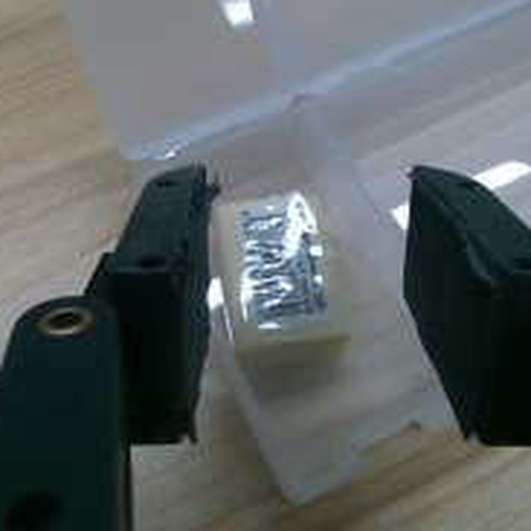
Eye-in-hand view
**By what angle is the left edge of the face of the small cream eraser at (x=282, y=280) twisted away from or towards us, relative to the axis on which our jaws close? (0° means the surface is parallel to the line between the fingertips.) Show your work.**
Normal (right, down, forward): x=0.04, y=-0.42, z=-0.91
Line between the fingertips: x=1.00, y=0.00, z=0.03
Result: 1° towards

